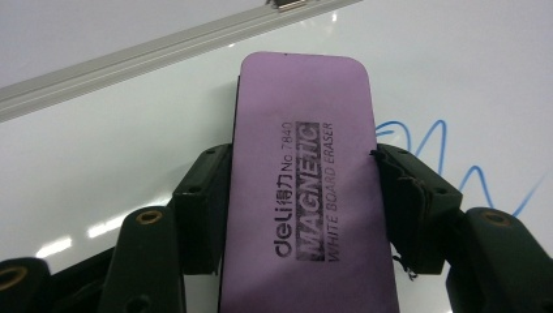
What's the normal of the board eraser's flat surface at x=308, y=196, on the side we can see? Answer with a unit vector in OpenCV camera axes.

x=0.08, y=-0.37, z=-0.92

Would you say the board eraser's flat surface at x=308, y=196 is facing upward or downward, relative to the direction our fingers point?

upward

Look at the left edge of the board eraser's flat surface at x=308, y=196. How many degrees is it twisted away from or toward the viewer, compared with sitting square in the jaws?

toward the viewer by 4 degrees

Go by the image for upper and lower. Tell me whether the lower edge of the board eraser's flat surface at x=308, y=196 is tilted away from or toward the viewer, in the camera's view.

toward the viewer

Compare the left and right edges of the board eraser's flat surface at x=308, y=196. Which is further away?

the right edge

